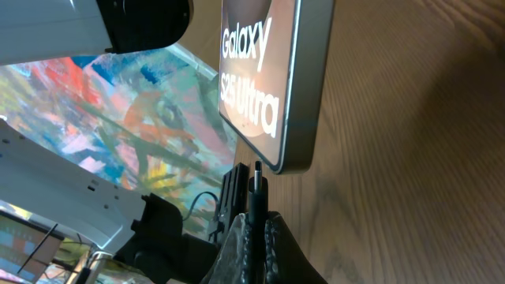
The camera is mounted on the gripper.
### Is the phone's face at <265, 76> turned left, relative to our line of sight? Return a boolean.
True

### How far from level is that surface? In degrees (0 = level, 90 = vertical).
33°.

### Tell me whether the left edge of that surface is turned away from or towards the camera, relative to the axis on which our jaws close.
Away.

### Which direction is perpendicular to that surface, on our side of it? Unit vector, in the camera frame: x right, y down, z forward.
[-0.95, 0.04, -0.32]

